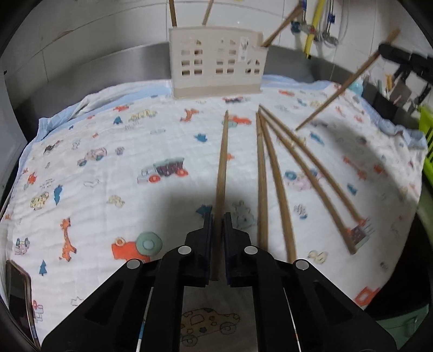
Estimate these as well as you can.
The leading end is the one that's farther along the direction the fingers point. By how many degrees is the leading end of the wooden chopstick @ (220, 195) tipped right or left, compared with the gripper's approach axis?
5° right
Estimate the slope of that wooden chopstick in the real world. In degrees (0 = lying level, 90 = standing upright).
0°
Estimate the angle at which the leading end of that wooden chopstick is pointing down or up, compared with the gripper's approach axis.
34° up
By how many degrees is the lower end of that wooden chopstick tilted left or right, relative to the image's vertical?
4° left
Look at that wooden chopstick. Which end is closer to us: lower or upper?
lower
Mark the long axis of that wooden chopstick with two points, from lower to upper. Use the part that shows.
(214, 280) and (226, 110)
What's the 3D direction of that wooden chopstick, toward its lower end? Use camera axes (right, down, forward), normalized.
x=-0.08, y=0.76, z=-0.65
